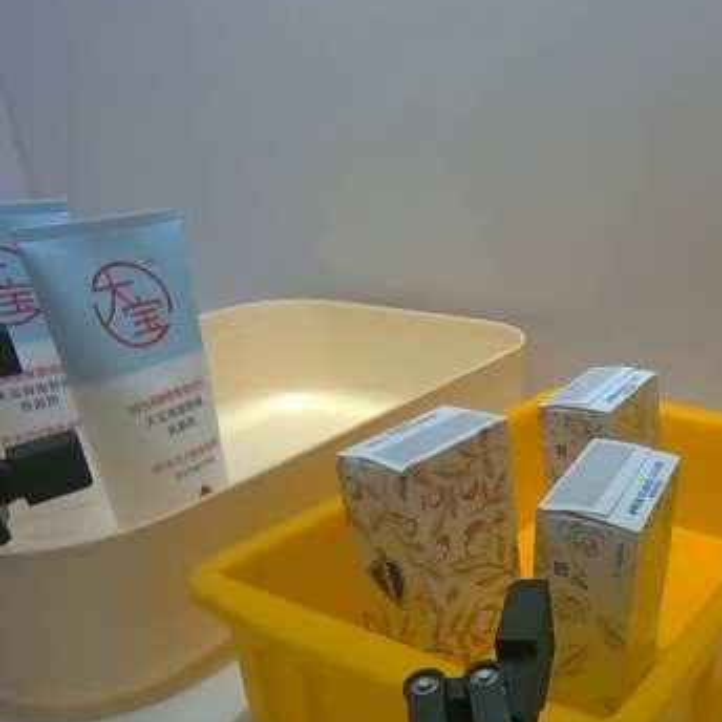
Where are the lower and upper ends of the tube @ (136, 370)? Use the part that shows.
(174, 516) and (95, 215)
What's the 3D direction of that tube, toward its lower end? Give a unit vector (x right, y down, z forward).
x=0.12, y=0.95, z=0.28
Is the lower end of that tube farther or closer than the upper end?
farther
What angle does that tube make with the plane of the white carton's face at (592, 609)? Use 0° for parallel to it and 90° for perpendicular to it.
1°
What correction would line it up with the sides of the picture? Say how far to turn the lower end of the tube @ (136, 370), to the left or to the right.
turn it left by 15°
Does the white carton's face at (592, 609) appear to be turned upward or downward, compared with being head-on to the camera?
down
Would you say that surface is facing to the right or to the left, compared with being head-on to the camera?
left
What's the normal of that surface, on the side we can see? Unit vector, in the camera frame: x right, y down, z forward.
x=-0.55, y=0.31, z=-0.78
